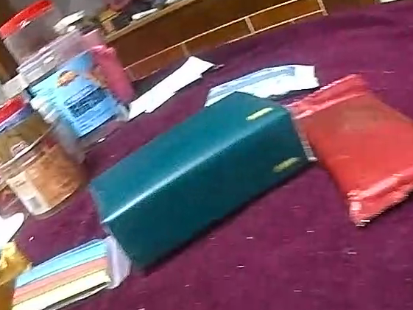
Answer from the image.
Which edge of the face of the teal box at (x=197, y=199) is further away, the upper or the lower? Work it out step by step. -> Normal (right, down, forward): [0.33, 0.24, -0.91]
Result: The lower edge
